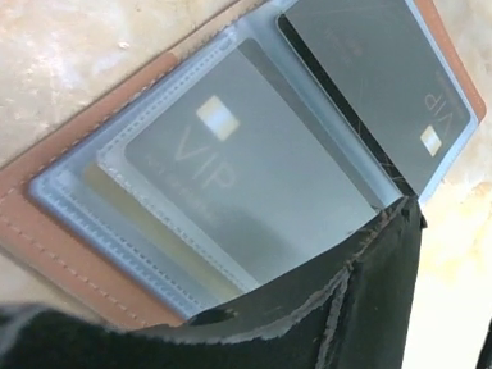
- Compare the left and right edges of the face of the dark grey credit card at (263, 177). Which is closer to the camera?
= The left edge.
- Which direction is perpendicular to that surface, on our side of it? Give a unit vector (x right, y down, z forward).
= [0.49, 0.01, -0.87]
